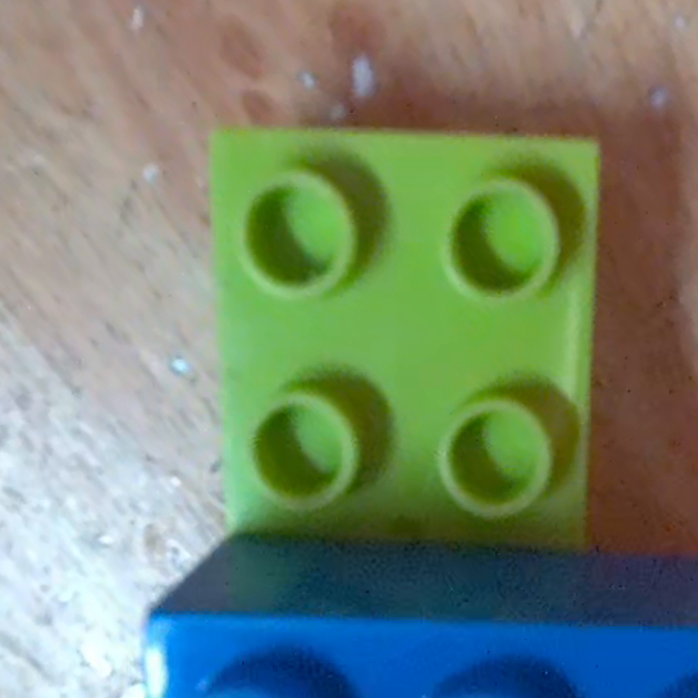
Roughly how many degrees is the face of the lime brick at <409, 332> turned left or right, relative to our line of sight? Left by 8°
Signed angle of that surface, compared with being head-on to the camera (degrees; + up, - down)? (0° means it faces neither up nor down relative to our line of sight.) -6
